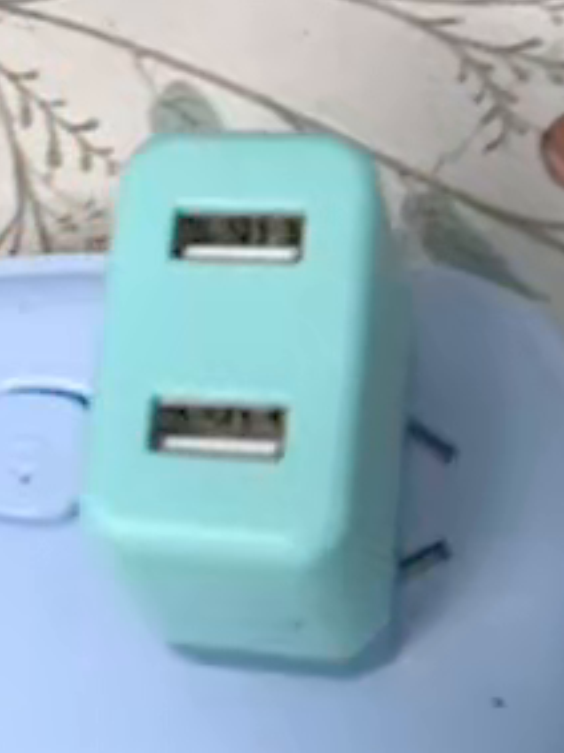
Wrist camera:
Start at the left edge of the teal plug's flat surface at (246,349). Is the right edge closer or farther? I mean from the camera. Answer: Closer.
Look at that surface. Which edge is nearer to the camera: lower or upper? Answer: The lower edge.
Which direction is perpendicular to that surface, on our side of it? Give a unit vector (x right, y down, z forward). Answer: x=-0.14, y=-0.35, z=-0.93
